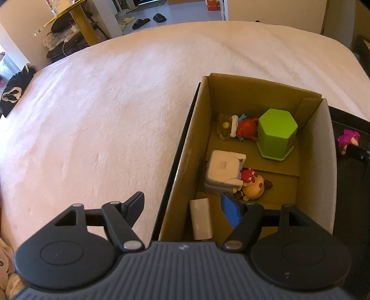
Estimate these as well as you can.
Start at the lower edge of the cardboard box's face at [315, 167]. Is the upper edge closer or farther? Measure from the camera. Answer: Farther.
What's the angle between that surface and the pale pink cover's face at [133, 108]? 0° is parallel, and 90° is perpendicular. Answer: 87°.
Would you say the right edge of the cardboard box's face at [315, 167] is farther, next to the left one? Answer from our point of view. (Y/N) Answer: N
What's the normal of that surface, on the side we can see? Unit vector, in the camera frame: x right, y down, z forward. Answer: (-0.96, -0.15, 0.23)
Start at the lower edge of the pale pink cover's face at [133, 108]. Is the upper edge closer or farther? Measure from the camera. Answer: Farther.
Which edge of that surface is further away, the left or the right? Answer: Left.
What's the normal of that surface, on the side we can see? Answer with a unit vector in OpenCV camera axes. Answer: (-0.18, -0.45, -0.87)
